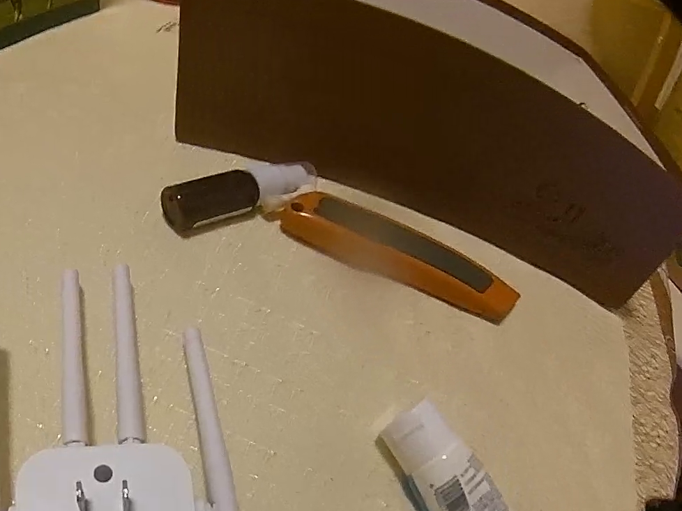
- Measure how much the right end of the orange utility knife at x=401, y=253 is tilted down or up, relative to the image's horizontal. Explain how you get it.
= Ends: right x=514, y=310; left x=282, y=205
Result: 24 degrees down
